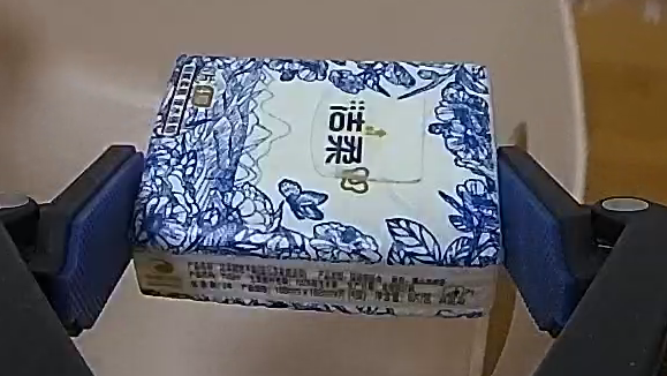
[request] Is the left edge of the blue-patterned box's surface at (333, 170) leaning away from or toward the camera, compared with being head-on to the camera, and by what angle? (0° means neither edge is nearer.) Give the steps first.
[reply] Normal (right, down, forward): [-0.02, -0.53, -0.85]
Result: 1 degree away.
